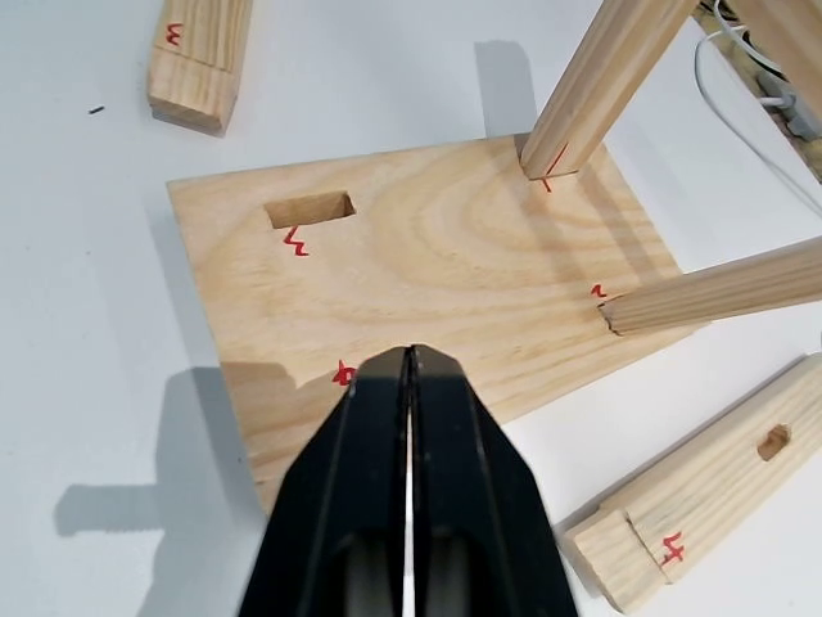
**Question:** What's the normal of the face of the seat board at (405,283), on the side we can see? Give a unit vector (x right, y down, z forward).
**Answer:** (0.27, -0.37, -0.89)

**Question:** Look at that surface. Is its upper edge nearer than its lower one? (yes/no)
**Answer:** no

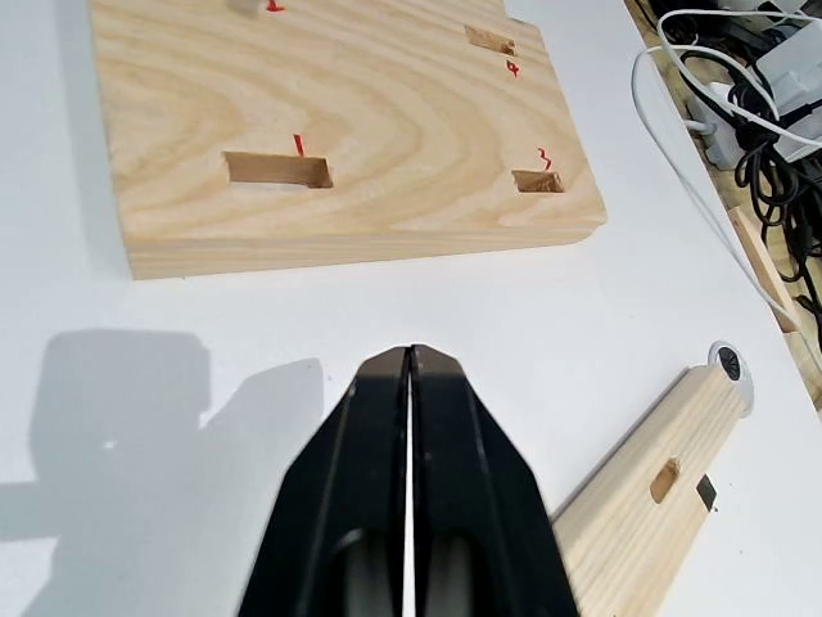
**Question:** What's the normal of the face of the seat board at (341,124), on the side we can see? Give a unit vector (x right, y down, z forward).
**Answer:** (0.44, -0.32, -0.84)

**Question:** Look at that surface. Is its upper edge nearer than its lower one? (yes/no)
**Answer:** no

